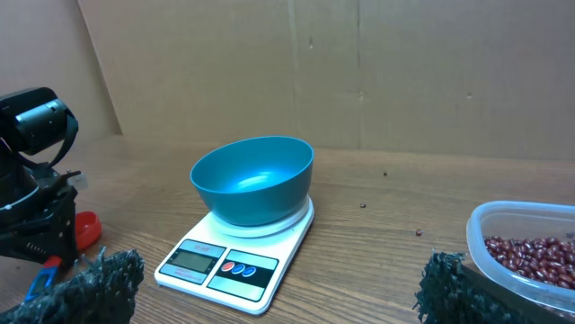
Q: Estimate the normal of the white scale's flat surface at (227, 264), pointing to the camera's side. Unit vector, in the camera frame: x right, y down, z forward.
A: x=-0.17, y=-0.84, z=-0.51
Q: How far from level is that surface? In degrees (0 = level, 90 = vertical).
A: 7°
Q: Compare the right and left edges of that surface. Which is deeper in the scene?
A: the left edge
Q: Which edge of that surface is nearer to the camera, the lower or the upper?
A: the lower edge
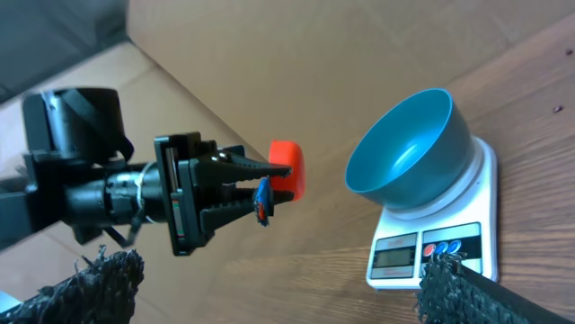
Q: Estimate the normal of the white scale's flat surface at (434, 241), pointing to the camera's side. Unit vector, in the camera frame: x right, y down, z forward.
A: x=-0.79, y=-0.54, z=-0.27
